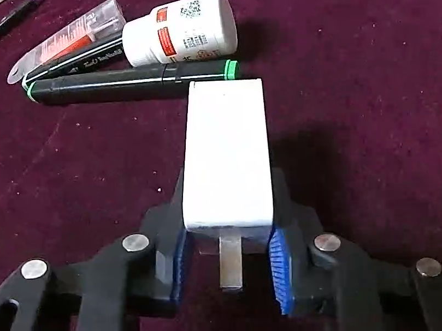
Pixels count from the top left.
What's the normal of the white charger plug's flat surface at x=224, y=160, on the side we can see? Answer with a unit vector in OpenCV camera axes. (-0.19, -0.43, -0.88)
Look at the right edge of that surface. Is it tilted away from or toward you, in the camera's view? Toward me.
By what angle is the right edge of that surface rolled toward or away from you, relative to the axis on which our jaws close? 10 degrees toward me.
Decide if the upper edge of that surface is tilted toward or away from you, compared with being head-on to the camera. Away from me.
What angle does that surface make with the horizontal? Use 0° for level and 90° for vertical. 6 degrees.
